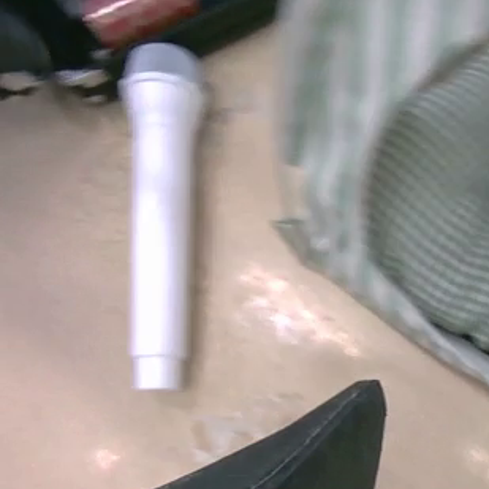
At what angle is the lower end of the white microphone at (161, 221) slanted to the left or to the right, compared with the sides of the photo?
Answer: 0°
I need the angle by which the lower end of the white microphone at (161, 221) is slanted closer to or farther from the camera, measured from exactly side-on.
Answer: 21° closer to the camera
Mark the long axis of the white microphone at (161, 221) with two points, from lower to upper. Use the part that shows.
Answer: (160, 389) and (164, 43)
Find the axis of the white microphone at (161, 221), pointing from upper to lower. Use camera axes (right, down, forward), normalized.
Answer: (0.00, 0.95, -0.31)
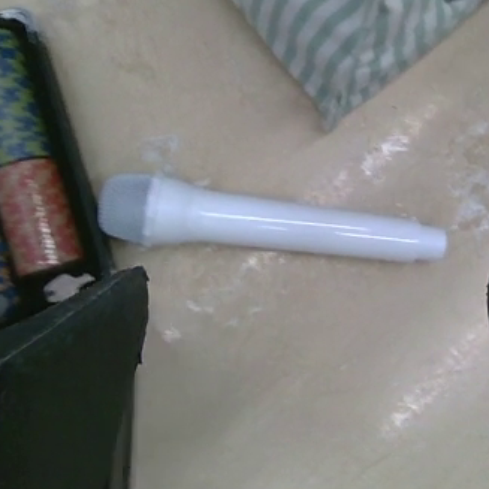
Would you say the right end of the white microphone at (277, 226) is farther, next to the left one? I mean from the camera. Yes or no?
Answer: yes
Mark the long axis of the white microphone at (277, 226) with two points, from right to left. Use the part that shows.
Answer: (446, 249) and (99, 201)
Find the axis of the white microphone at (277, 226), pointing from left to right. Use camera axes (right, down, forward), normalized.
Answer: (0.99, 0.13, 0.10)
